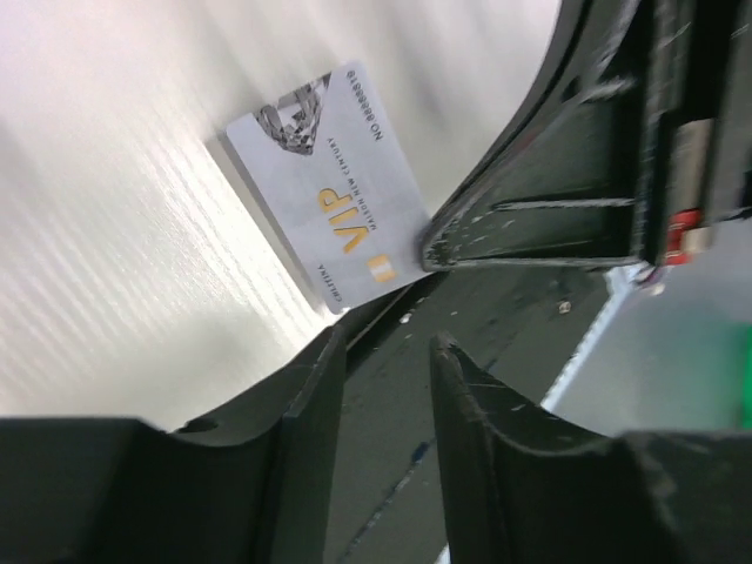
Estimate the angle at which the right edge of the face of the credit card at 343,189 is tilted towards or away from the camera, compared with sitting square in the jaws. away by 1 degree
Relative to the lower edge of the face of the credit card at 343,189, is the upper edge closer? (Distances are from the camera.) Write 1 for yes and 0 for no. 1
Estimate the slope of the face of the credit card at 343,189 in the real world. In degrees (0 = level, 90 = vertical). 42 degrees
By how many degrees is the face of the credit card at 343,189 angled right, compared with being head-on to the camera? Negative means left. -4
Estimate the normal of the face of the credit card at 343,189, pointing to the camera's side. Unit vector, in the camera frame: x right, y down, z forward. (-0.01, 0.42, -0.91)
